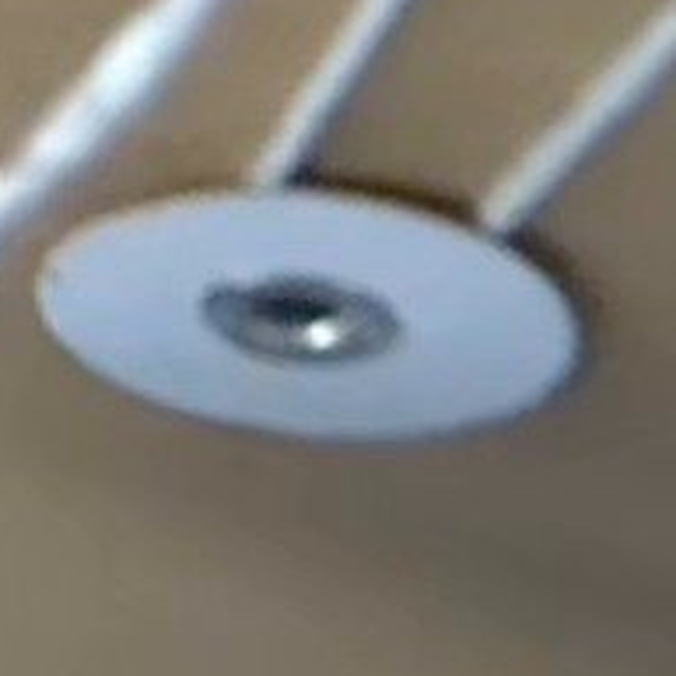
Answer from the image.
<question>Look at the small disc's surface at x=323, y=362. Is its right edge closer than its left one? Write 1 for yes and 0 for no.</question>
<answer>1</answer>
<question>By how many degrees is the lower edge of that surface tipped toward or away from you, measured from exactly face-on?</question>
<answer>Away by 63 degrees</answer>
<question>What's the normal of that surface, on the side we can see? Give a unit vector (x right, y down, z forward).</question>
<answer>x=-0.08, y=0.88, z=-0.46</answer>
